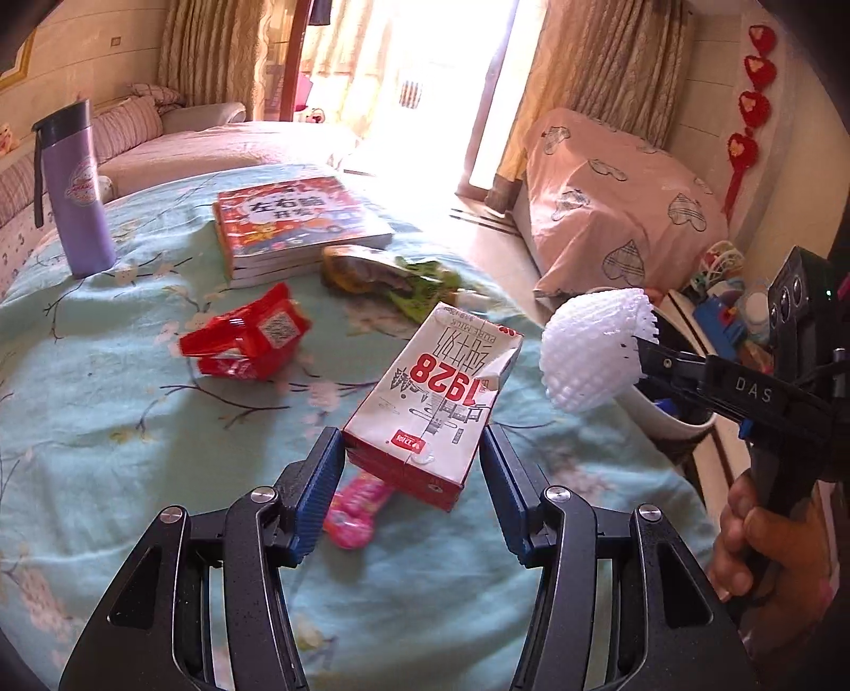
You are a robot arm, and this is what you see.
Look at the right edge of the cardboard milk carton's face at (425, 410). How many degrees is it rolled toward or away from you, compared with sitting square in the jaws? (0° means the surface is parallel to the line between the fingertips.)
Away from me by 4°.
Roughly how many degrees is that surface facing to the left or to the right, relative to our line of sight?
To the right by 9°.
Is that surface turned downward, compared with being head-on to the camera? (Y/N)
N
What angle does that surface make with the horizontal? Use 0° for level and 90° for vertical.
6°.
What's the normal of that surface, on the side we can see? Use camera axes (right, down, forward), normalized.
[0.12, -0.66, -0.74]
